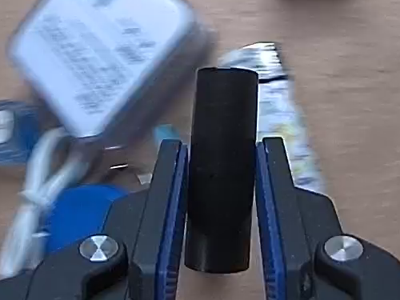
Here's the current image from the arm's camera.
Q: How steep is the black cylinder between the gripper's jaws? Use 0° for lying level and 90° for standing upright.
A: 7 degrees.
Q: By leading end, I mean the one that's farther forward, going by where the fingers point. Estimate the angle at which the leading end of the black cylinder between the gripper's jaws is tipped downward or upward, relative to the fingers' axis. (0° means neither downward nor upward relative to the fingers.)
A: 63 degrees upward.
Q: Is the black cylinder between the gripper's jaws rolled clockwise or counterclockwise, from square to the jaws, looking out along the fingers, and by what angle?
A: 4 degrees clockwise.
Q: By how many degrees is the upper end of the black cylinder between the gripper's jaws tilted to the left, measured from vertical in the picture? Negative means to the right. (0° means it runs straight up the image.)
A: -3
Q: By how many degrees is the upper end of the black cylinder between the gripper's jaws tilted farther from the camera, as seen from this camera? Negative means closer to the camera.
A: -5
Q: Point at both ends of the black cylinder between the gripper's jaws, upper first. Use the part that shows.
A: (227, 68) and (215, 273)
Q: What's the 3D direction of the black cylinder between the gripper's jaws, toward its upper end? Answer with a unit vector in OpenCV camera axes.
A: x=0.06, y=-1.00, z=-0.05
